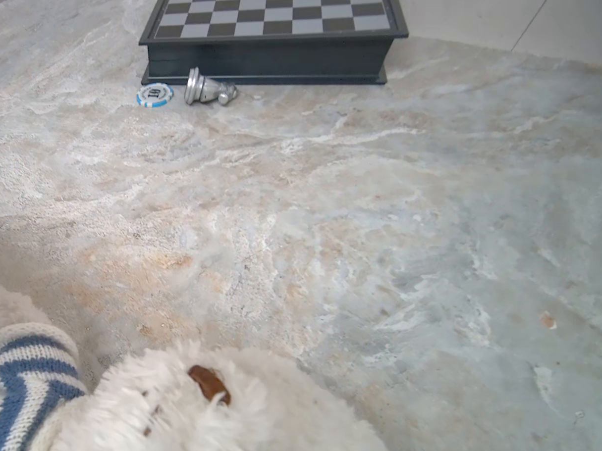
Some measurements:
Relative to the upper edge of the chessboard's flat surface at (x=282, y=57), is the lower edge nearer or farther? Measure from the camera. Farther
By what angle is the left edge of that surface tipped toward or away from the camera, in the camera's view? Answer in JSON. {"direction": "toward", "degrees": 2}
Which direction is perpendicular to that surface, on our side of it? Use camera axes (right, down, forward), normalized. x=0.05, y=0.68, z=-0.73
